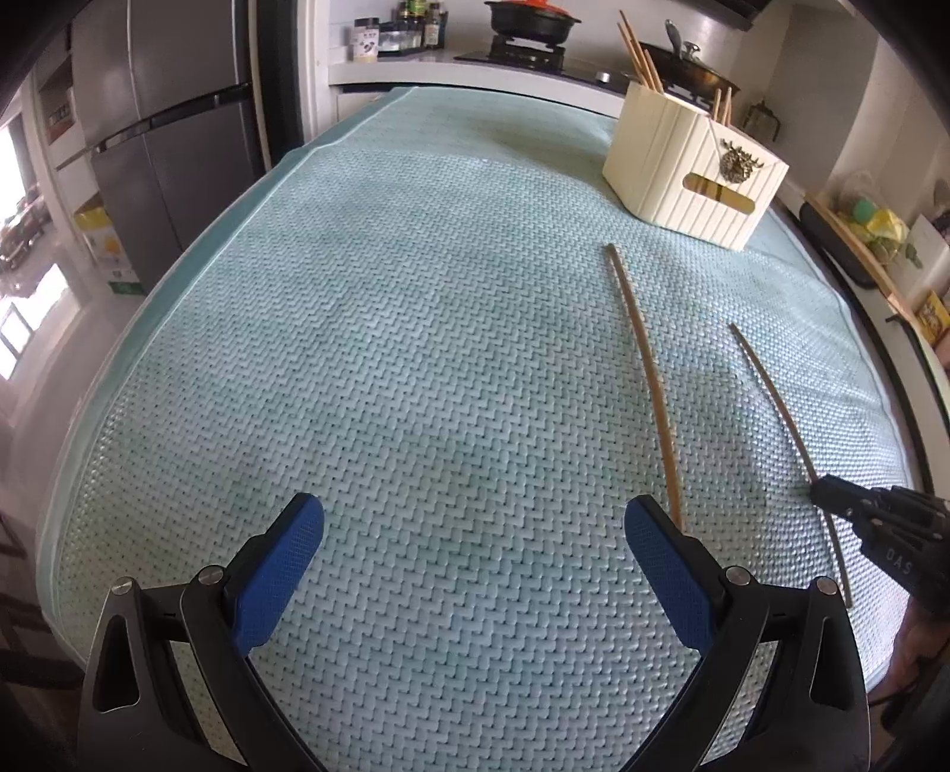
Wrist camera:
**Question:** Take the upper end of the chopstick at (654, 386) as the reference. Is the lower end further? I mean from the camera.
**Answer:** no

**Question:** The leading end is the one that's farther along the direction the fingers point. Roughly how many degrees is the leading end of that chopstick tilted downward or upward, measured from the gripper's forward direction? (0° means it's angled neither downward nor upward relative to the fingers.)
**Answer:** 42° up

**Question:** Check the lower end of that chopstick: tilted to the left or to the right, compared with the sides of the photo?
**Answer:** right

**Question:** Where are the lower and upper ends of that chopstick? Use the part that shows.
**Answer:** (679, 532) and (610, 243)

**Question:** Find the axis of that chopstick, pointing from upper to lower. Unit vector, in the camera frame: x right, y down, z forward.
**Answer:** [-0.05, 0.83, -0.55]

